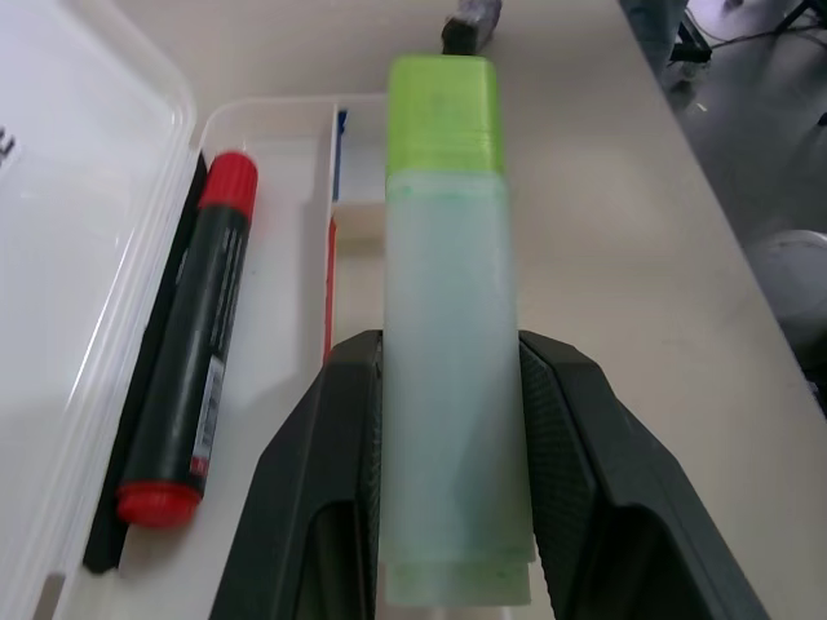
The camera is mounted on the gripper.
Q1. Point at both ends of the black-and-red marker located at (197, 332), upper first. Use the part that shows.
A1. (236, 152) and (156, 526)

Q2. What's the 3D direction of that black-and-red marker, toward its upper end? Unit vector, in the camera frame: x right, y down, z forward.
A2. (-0.08, -0.79, 0.61)

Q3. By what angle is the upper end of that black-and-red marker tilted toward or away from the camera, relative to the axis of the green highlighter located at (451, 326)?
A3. 17 degrees away from the camera

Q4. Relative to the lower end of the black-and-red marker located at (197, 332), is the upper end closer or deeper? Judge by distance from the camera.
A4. deeper

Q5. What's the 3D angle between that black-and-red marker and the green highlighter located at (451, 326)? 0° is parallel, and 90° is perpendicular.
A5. 17 degrees

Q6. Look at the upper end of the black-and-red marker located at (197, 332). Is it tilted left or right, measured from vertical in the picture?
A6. right

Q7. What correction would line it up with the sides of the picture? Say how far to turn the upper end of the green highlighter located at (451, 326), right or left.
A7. turn it 1 degree right

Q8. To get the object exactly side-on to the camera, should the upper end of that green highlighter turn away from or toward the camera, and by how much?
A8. turn it 25 degrees toward the camera

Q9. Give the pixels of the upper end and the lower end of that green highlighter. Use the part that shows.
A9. (446, 55) and (456, 606)

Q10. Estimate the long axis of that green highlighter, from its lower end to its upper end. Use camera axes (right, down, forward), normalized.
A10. (0.01, -0.93, 0.36)

